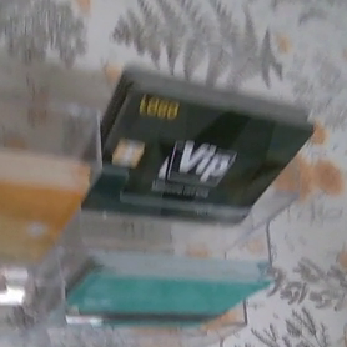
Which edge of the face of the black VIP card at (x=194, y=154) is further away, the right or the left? Right
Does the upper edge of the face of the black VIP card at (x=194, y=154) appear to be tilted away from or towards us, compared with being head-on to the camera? Towards
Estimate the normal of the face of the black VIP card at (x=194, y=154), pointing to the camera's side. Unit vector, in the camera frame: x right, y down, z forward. [0.40, 0.57, -0.71]
